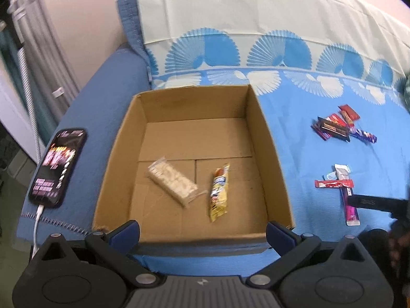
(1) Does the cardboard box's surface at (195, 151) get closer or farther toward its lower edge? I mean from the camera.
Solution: Closer.
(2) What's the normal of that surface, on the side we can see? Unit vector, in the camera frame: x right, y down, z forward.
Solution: x=-0.06, y=-0.64, z=-0.77
